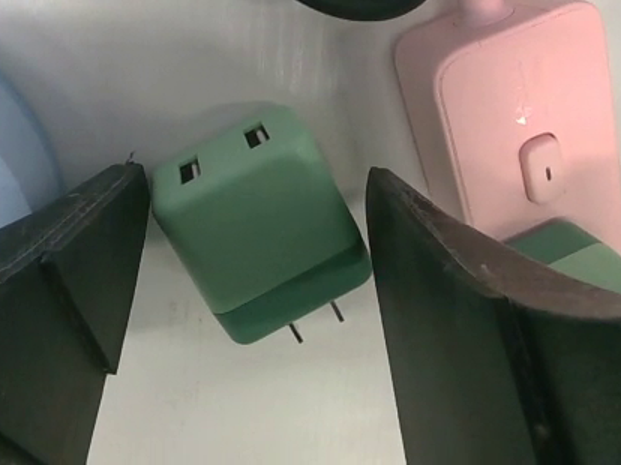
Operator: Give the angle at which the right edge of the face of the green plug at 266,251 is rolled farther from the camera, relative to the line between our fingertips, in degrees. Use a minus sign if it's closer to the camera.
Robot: 11
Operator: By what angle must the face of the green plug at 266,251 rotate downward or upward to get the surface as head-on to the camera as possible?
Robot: Turn it 30° up.
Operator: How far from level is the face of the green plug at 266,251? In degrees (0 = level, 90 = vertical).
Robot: 5°.
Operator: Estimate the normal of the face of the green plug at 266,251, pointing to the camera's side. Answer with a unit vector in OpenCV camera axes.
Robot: x=0.23, y=0.46, z=-0.86
